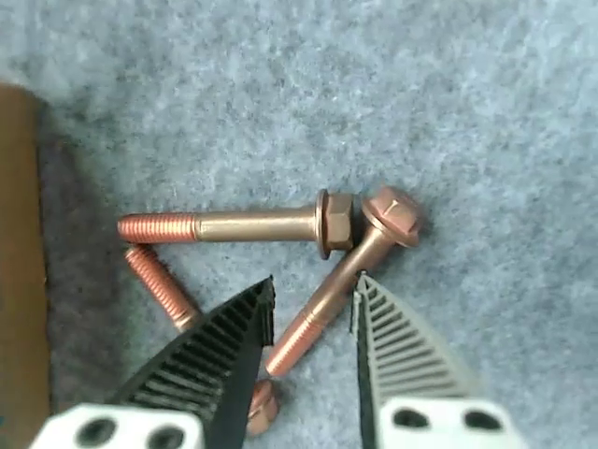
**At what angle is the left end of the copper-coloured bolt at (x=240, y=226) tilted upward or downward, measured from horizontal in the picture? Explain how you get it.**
Ends: left (x=118, y=230); right (x=352, y=222)
Result: downward by 2°

